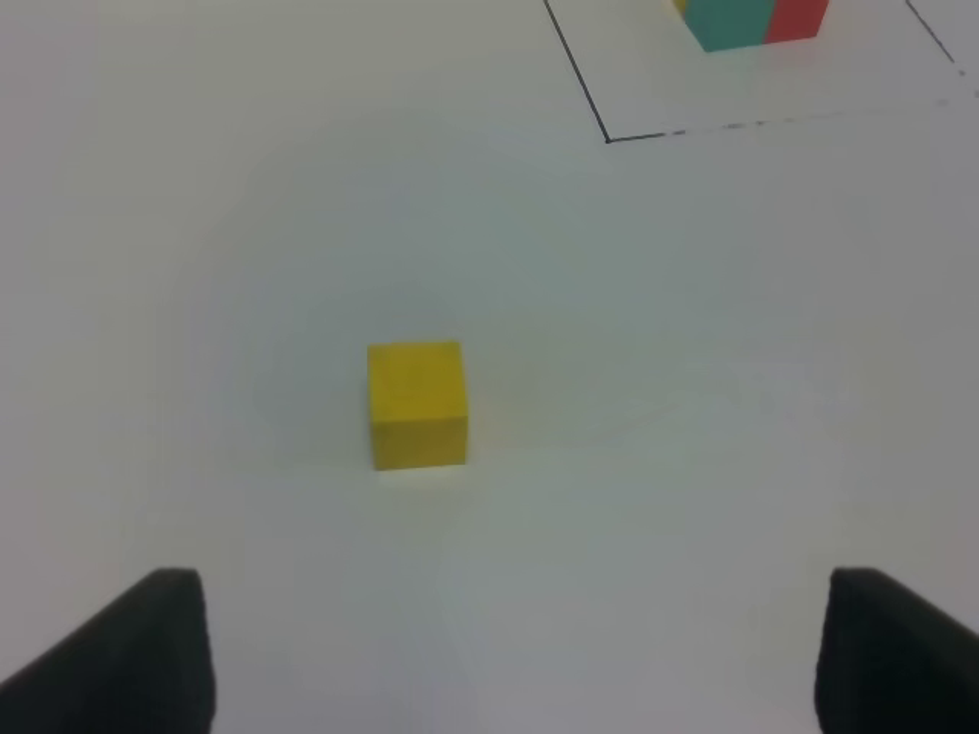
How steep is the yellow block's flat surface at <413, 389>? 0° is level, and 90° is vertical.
0°
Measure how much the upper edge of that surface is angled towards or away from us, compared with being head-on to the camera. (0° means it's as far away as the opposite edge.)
away from us by 34°
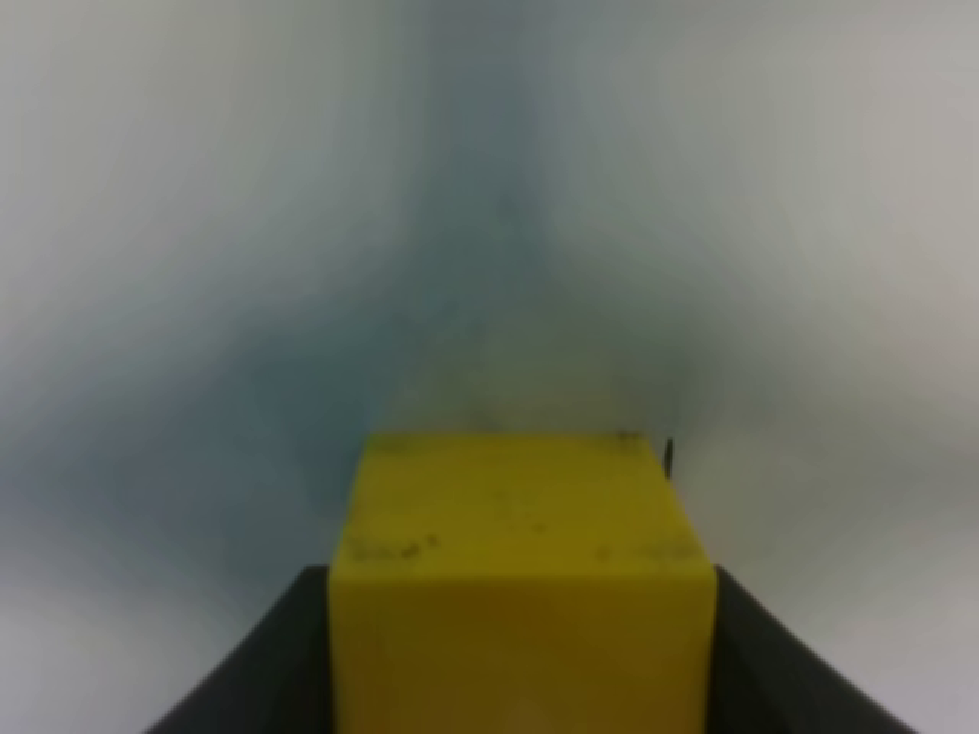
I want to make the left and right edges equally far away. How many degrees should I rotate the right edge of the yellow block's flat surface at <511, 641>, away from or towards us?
turn it towards us by 6°
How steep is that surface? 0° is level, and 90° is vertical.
6°
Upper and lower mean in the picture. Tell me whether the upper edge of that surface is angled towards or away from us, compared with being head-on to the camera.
towards us
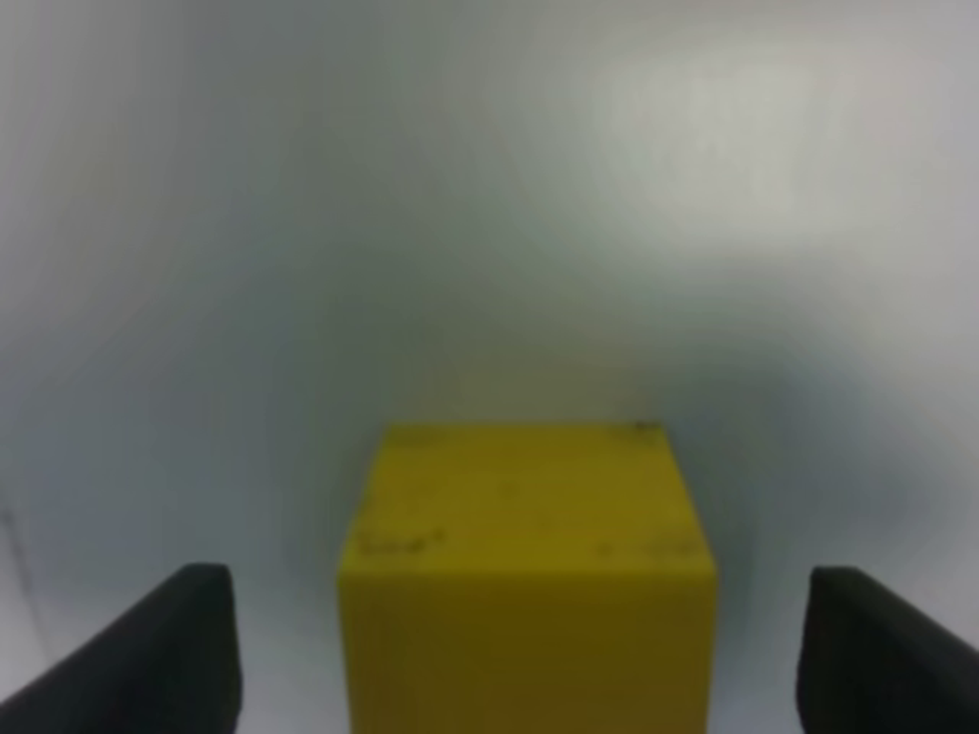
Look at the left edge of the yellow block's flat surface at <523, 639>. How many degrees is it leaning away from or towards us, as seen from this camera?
0°
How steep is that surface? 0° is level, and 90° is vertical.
5°
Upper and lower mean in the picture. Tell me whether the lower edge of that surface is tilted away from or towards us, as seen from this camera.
away from us
